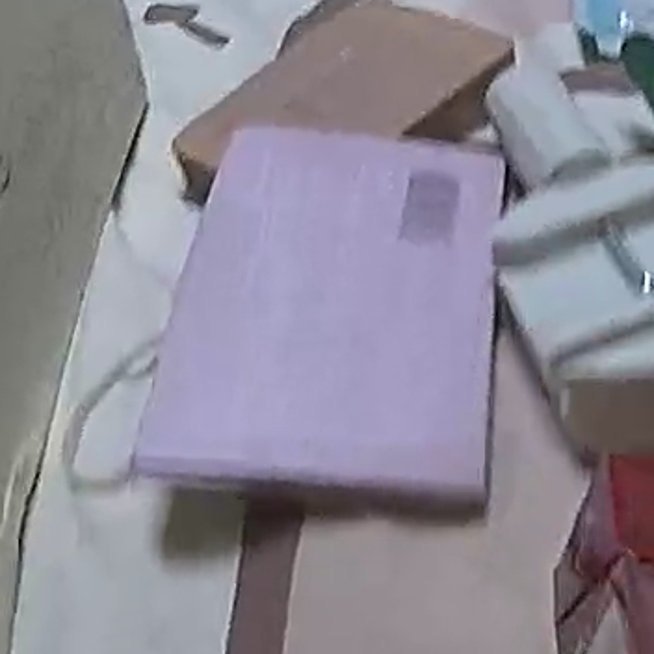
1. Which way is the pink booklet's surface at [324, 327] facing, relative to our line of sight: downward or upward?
Upward
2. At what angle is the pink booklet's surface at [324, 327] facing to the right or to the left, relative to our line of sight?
0 degrees
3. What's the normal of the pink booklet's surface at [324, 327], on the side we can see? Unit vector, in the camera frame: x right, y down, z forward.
[0.01, -0.65, -0.76]
